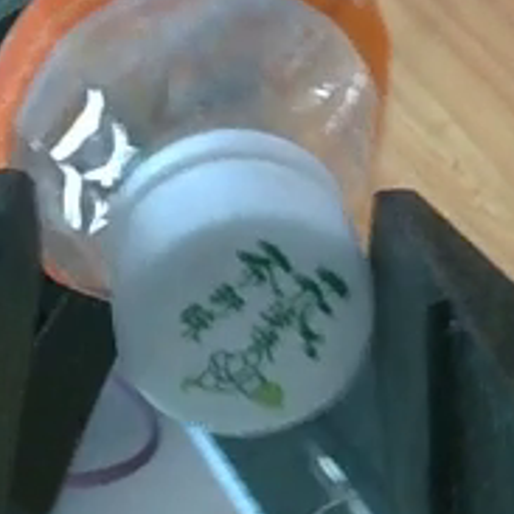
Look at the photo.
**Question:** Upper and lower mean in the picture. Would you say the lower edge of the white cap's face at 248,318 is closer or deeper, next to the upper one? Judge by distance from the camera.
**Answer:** Deeper.

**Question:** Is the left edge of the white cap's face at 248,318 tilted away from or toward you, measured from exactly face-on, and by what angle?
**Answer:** 3 deg away.

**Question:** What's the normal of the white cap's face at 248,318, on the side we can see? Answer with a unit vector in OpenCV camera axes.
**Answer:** [-0.04, 0.38, -0.92]

